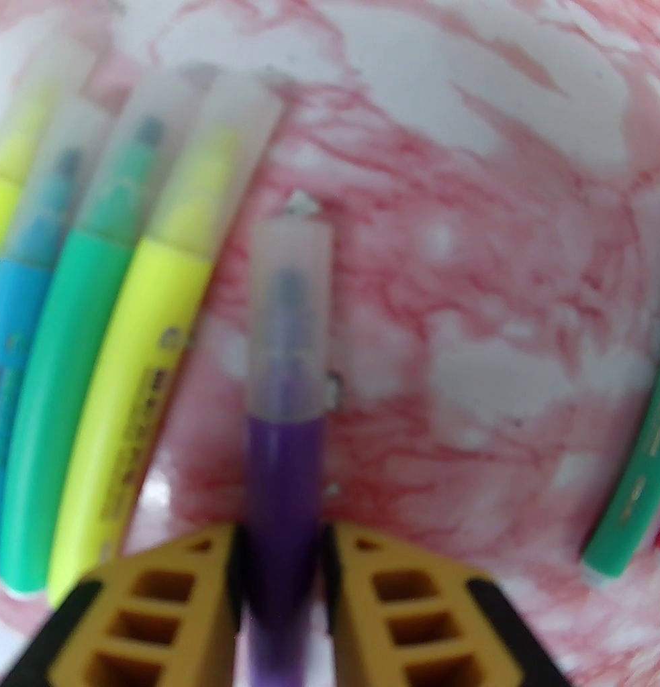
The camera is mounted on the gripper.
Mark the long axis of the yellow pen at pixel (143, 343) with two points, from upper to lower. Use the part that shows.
(254, 80) and (72, 610)
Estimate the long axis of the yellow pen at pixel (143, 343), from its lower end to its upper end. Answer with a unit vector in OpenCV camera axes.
[0.37, -0.93, -0.03]
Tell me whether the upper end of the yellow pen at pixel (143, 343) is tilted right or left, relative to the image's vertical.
Right.
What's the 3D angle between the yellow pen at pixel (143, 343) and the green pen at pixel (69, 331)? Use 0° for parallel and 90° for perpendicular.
1 deg.
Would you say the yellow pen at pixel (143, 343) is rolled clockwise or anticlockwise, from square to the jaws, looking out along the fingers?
Clockwise.
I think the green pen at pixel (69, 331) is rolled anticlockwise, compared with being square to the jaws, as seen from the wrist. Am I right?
Nope.
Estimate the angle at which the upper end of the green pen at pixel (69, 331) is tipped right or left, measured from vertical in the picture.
Right by 17 deg.
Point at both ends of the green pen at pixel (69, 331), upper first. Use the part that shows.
(180, 76) and (17, 596)
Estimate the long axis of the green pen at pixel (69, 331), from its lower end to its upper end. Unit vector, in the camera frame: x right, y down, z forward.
[0.36, -0.93, -0.01]
